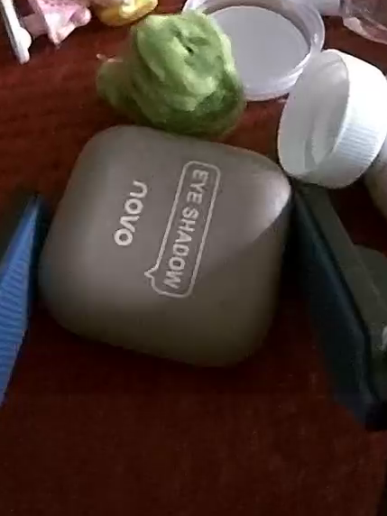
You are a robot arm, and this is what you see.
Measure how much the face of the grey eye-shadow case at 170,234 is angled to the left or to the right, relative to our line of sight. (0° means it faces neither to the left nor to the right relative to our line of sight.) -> right by 2 degrees
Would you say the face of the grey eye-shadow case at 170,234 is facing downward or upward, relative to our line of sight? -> up
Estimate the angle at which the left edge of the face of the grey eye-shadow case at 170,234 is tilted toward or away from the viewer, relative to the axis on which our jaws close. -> toward by 1 degree
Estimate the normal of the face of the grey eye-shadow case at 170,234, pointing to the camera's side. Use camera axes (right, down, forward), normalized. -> (0.08, -0.32, -0.95)
